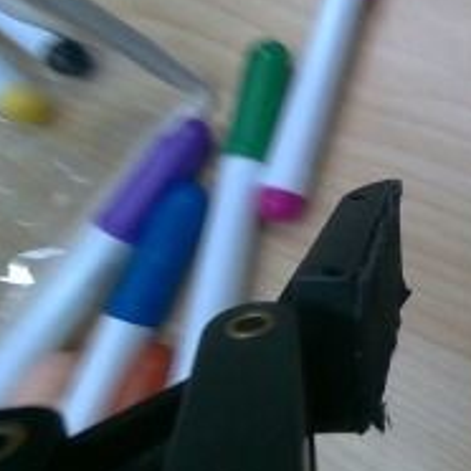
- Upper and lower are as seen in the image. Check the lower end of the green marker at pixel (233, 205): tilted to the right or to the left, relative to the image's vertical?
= left
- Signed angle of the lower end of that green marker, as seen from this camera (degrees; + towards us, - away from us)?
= 10
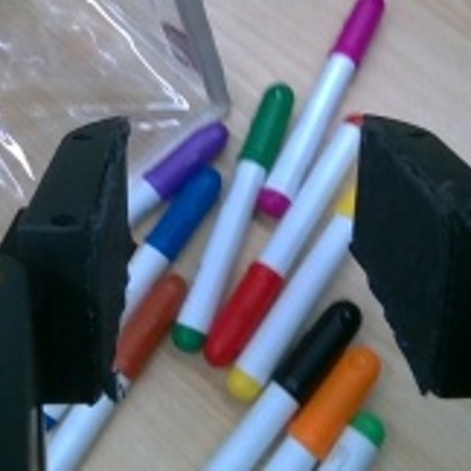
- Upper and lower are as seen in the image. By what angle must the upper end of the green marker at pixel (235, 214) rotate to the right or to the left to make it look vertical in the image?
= turn it 21° left
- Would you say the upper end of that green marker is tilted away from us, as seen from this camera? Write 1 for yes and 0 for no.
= 1
